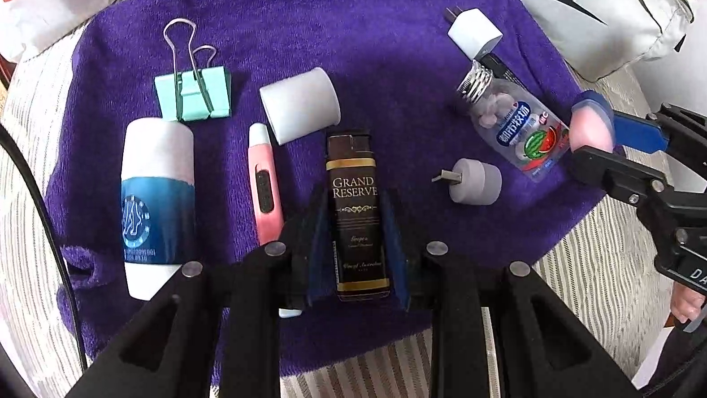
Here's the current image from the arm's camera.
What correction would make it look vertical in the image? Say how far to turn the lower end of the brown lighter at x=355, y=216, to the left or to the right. turn it to the left by 5°
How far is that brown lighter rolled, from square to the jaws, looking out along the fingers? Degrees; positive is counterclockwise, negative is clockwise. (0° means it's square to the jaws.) 6
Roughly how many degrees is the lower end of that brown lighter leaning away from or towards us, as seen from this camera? towards us by 8°
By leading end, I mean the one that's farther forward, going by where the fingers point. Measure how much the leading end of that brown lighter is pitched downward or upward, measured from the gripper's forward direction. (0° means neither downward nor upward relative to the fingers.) upward by 49°
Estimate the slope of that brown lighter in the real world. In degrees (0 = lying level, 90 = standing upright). 2°
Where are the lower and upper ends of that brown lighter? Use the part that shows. x=362, y=300 and x=348, y=131
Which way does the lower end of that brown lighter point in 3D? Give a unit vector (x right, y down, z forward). [0.08, 0.98, -0.19]
